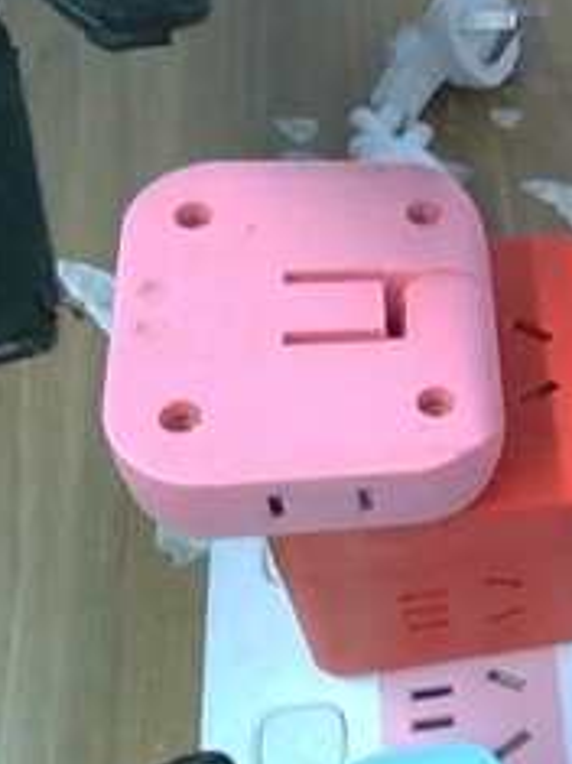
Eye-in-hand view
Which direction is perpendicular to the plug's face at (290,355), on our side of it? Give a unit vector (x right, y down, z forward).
[-0.10, -0.59, -0.80]
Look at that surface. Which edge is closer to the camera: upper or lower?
the lower edge
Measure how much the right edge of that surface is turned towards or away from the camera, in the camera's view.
7° towards the camera
